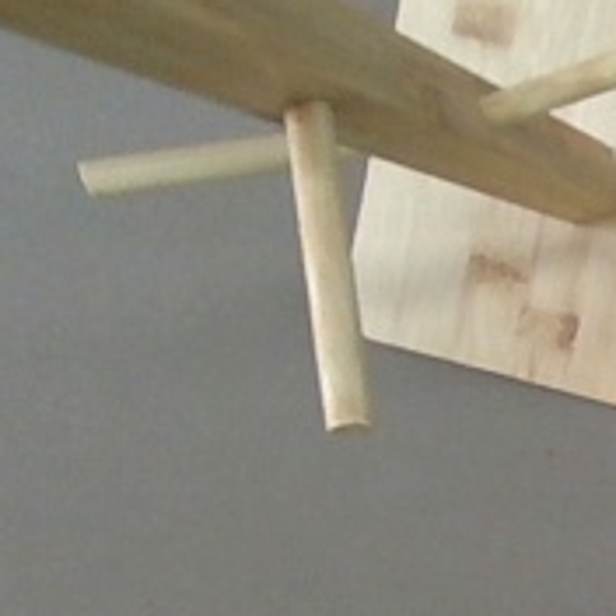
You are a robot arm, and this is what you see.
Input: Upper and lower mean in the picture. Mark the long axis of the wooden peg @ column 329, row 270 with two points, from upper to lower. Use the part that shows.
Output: column 305, row 102 and column 352, row 429
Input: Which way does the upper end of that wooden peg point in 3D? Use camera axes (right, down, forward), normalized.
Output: [-0.07, -0.89, 0.44]
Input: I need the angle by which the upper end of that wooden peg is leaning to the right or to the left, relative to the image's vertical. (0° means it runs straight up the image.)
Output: to the left by 8 deg
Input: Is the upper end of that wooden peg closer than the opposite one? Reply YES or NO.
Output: NO
